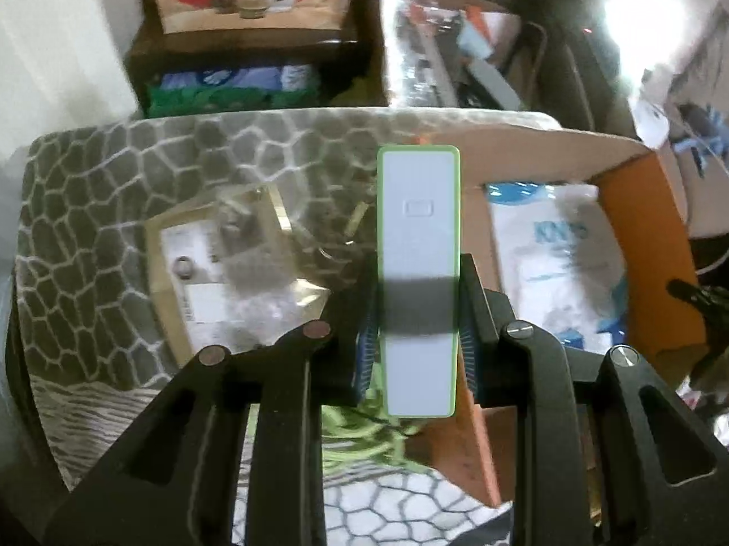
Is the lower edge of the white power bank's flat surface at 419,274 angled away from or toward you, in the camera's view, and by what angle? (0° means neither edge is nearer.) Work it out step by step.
Normal (right, down, forward): [-0.09, 0.20, -0.98]
Result: 12 degrees away from me.
